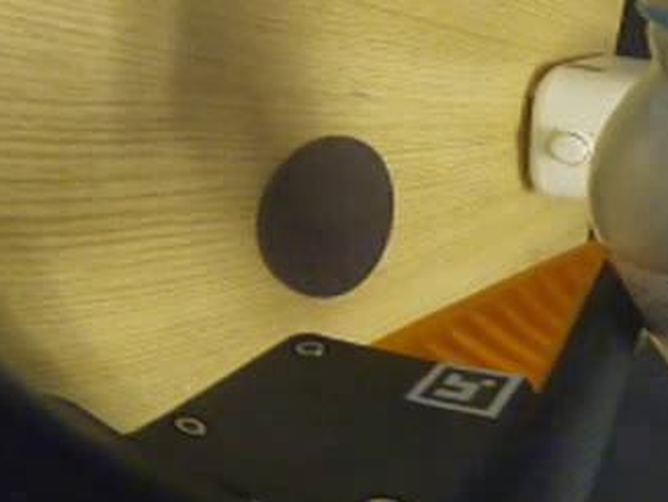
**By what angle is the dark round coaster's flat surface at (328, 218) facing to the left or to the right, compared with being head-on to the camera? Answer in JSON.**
{"direction": "right", "degrees": 49}

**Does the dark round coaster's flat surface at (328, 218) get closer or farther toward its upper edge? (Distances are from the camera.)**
Closer

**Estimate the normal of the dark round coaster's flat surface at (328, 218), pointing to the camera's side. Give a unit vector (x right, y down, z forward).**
(0.73, 0.30, -0.62)

